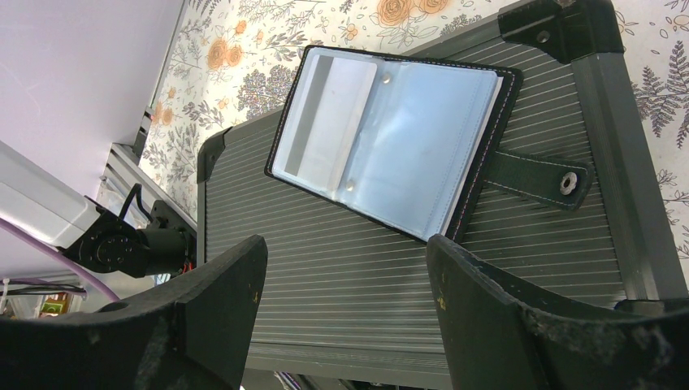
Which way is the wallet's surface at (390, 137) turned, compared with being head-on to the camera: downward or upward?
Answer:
Upward.
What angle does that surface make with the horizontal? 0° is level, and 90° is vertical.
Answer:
2 degrees.
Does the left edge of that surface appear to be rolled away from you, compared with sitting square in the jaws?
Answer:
Yes.
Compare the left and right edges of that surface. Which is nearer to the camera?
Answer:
The right edge.
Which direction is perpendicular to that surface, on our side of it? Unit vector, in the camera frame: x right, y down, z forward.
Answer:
[-0.54, -0.09, -0.84]
